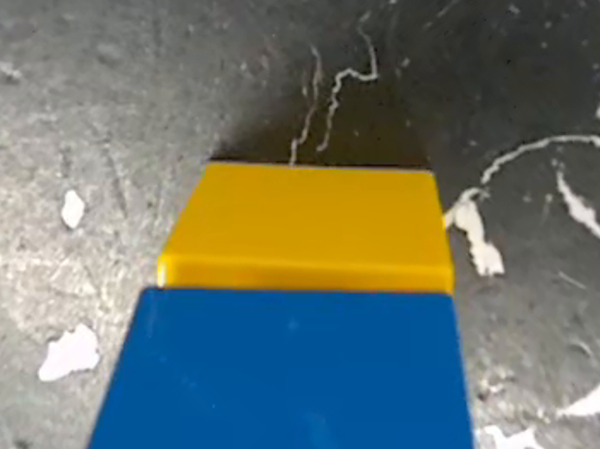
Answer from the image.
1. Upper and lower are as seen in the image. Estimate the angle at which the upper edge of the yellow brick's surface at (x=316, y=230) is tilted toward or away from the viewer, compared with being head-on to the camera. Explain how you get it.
Normal (right, down, forward): [0.01, -0.93, -0.37]
Result: 68 deg away from the viewer
